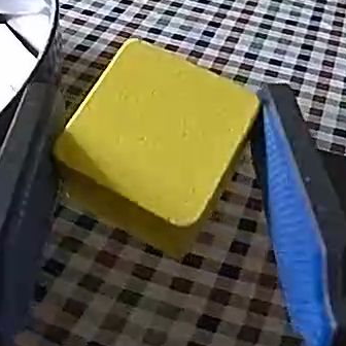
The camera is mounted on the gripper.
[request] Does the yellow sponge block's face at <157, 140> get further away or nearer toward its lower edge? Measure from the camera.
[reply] Nearer.
